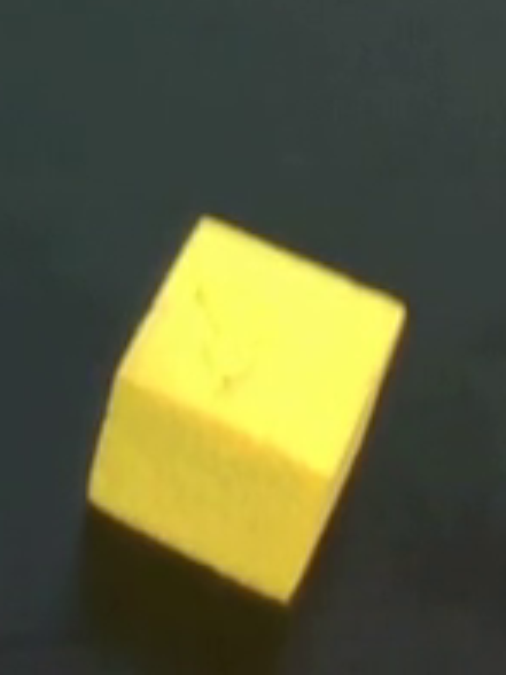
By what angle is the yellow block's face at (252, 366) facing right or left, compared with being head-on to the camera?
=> Right by 13 degrees
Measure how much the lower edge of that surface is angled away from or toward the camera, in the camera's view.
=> Toward the camera by 36 degrees
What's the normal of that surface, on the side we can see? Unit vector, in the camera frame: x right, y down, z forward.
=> x=0.18, y=-0.59, z=-0.79
